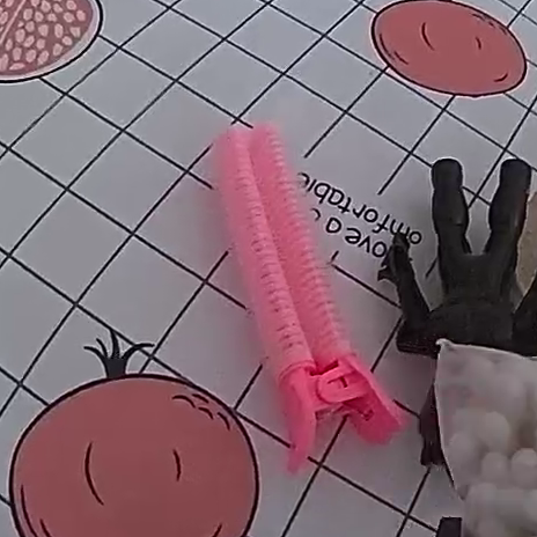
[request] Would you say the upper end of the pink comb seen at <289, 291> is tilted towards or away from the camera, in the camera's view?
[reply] away
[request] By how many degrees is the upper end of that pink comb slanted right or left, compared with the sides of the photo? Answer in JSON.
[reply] {"direction": "left", "degrees": 18}
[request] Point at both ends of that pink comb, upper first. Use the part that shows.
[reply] <240, 124> and <347, 456>
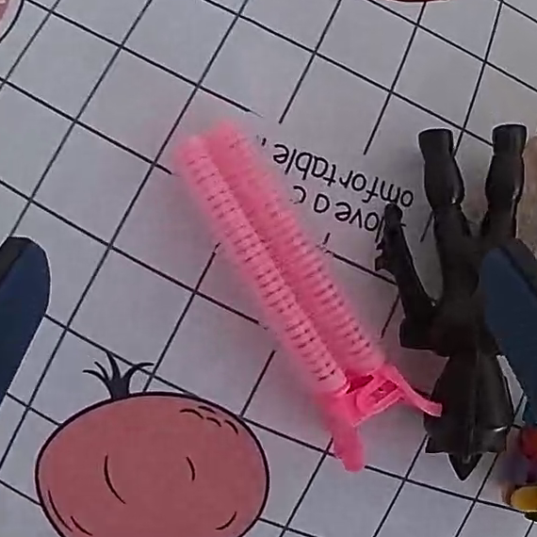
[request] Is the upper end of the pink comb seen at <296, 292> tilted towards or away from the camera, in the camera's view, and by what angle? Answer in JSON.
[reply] {"direction": "towards", "degrees": 5}
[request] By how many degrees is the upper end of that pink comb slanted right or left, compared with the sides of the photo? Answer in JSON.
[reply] {"direction": "left", "degrees": 31}
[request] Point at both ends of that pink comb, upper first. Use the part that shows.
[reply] <203, 131> and <393, 450>
